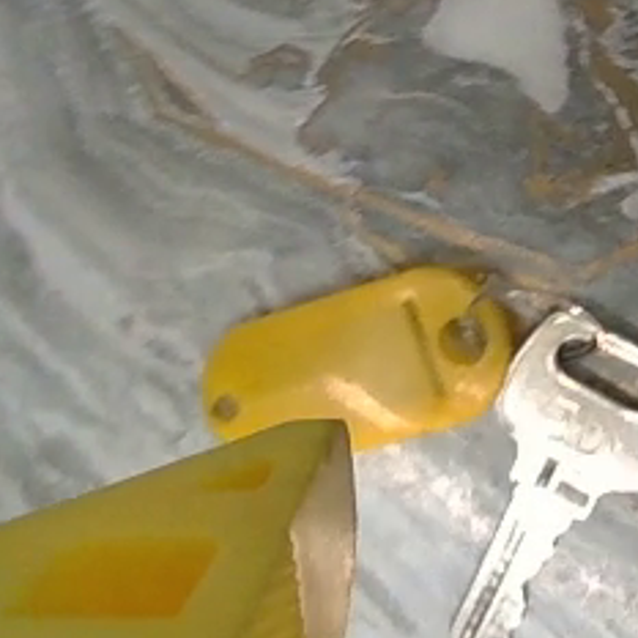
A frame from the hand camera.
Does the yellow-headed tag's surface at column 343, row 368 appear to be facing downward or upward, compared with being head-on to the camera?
down
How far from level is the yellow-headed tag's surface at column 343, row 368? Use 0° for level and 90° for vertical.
6 degrees
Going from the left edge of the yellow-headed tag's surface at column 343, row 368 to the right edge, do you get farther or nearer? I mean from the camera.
nearer
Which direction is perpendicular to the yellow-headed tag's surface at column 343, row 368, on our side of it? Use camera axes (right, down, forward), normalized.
[-0.46, 0.21, -0.86]
